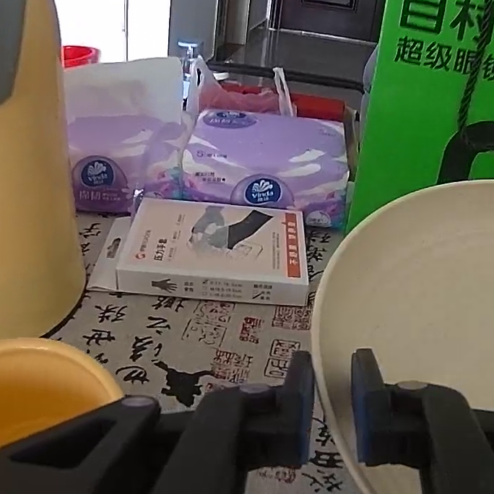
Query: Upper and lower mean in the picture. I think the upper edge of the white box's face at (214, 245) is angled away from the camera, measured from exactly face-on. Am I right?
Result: yes
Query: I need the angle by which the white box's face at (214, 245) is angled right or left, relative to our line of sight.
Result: 3 deg right
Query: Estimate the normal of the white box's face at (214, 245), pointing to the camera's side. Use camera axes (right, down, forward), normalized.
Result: x=0.06, y=-0.80, z=-0.59
